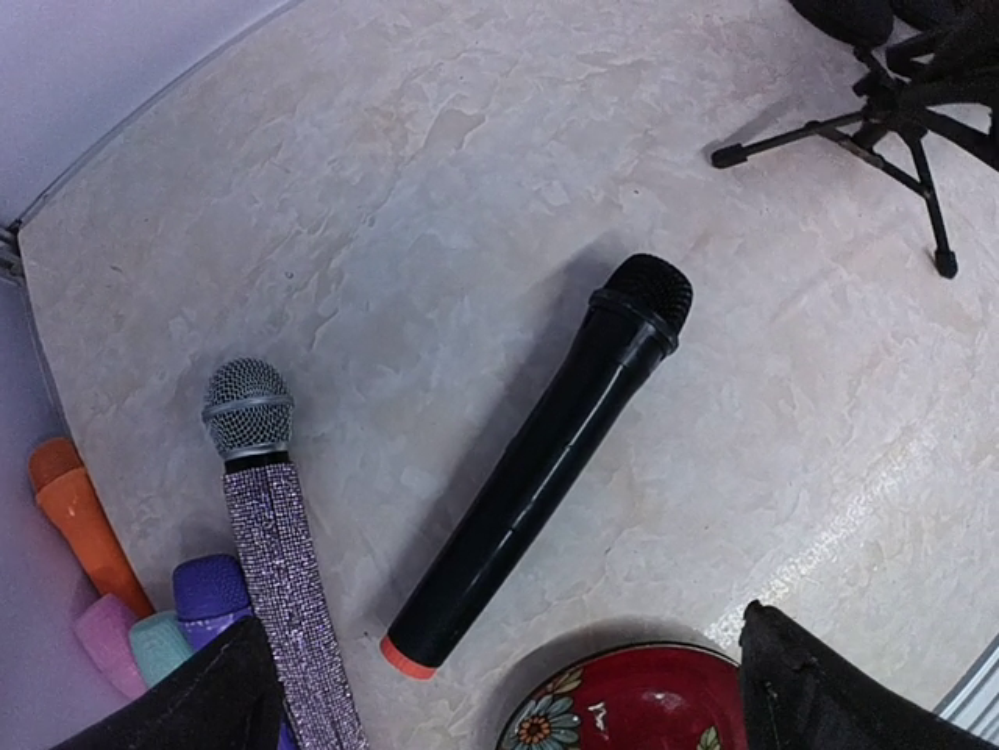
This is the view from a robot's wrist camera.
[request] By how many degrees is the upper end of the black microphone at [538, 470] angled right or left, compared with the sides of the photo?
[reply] right by 34°
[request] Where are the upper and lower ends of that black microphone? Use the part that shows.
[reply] [668, 263] and [399, 670]
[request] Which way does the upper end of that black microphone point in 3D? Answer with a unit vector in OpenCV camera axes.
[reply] (0.55, -0.84, 0.03)
